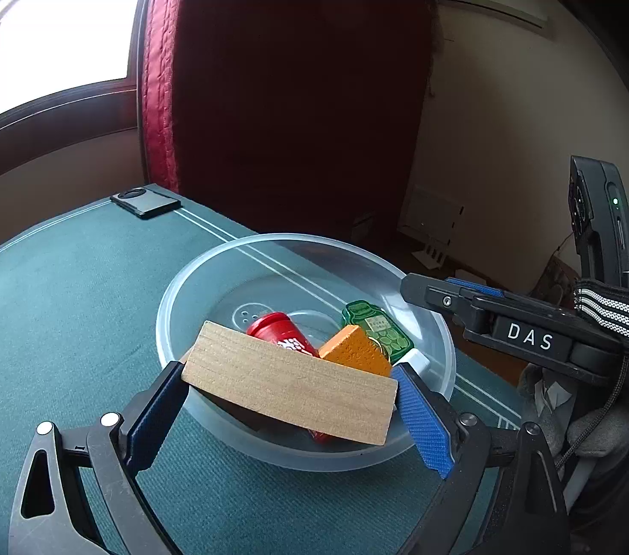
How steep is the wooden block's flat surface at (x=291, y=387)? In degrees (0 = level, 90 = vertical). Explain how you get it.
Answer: Normal (right, down, forward): [0.09, -0.64, -0.76]
Up: [0.18, -0.80, -0.57]
Result: 15 degrees
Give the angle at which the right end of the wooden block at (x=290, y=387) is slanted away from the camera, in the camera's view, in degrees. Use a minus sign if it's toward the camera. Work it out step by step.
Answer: Ends: right (x=392, y=415); left (x=191, y=349)
Axis, left to right (right, down, forward): [0.96, 0.26, -0.11]
Result: -5
